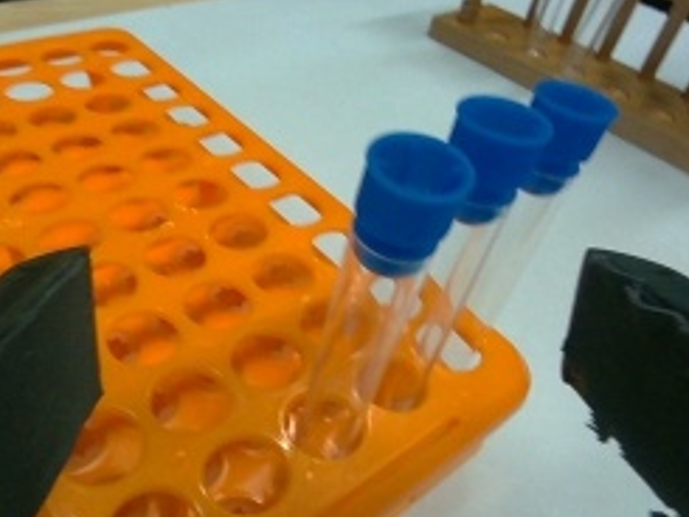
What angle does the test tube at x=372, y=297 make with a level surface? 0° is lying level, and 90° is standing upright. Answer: 87 degrees
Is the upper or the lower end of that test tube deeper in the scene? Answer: the lower end
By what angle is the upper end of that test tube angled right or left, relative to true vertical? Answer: right by 2 degrees
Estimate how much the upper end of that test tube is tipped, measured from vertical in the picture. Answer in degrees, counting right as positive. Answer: 20
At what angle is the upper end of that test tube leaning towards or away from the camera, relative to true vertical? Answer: towards the camera by 2 degrees
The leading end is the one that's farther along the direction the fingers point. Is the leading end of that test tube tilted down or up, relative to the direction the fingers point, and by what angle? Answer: down by 63 degrees
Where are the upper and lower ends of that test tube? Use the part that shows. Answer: x=429, y=137 and x=315, y=456
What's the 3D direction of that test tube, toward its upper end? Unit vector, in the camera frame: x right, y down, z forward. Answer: x=0.20, y=-0.70, z=-0.69
